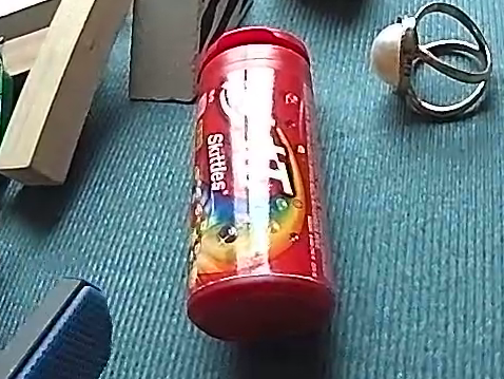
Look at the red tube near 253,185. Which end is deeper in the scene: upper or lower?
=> Upper
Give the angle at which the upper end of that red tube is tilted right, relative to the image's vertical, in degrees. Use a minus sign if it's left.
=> -2
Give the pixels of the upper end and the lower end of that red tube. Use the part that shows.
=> 250,27 and 261,342
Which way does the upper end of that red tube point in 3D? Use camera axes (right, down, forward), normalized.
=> x=-0.02, y=-0.80, z=0.59
